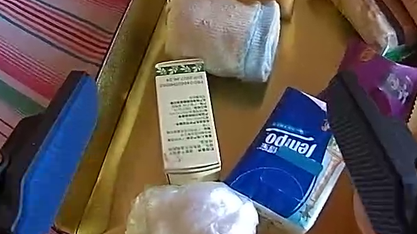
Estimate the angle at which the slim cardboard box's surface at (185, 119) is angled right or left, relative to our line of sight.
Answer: 2 degrees left
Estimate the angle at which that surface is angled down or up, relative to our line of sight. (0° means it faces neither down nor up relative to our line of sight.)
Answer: 27 degrees up
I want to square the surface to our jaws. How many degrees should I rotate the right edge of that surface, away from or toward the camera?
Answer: 0 degrees
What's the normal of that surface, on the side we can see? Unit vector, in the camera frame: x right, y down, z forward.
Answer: (0.01, -0.46, -0.89)
